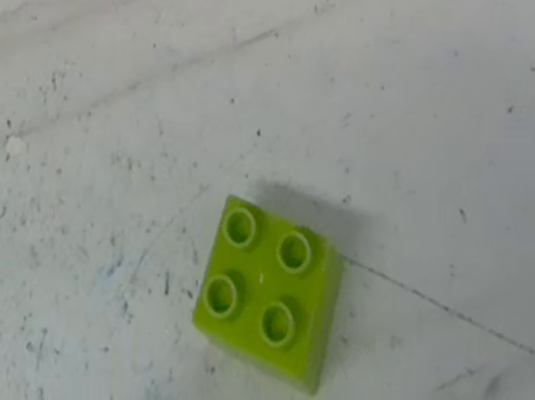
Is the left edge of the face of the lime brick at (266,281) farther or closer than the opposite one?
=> farther
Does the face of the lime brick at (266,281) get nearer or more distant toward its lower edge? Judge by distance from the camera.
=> nearer
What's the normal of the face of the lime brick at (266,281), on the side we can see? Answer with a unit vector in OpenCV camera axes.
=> (-0.21, -0.31, -0.93)
